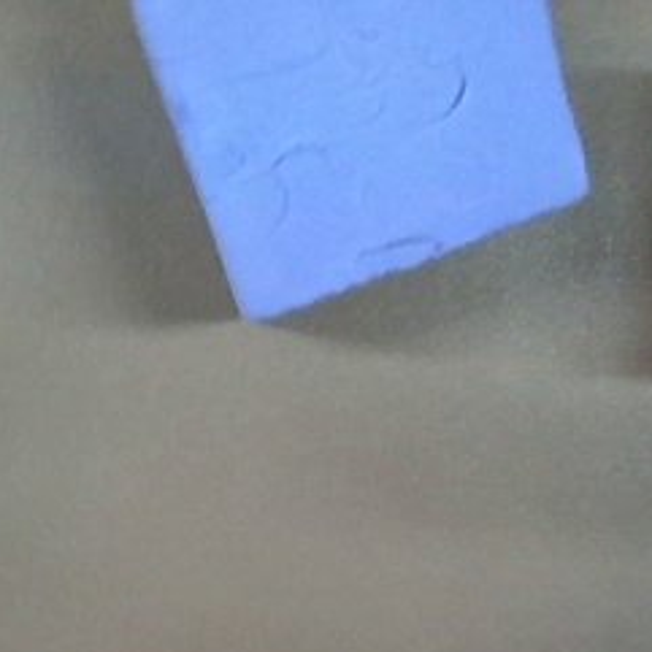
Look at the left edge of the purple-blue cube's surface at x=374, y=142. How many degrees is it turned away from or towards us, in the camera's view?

7° towards us

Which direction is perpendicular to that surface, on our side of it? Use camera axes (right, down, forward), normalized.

(0.07, 0.00, -1.00)

